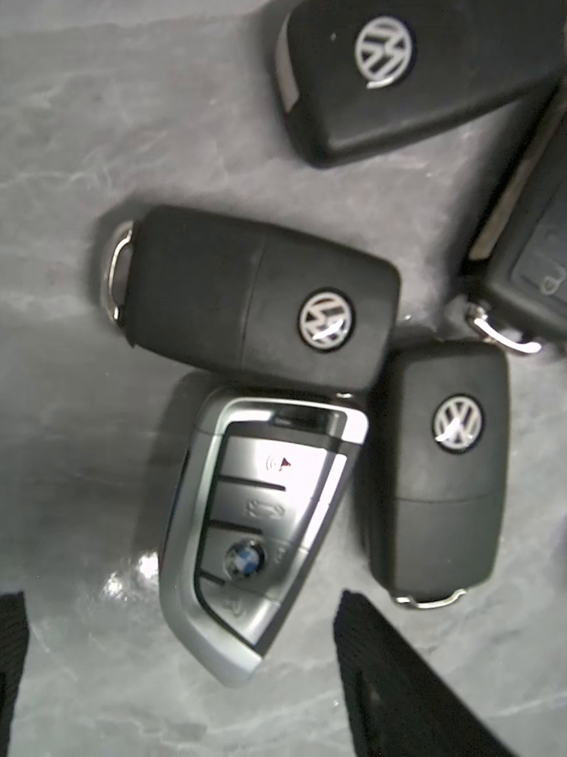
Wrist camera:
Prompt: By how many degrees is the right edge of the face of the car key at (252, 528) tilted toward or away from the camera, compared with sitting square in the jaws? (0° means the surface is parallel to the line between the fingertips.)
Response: 0 degrees.

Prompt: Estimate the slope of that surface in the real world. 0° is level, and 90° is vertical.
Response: 6 degrees.

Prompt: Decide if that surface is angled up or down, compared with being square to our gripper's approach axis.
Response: Up.

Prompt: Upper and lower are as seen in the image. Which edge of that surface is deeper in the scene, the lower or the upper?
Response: Lower.

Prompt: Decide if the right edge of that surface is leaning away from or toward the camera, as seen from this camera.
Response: Away.

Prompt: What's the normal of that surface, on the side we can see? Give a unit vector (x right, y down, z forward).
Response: [0.21, 0.11, -0.97]

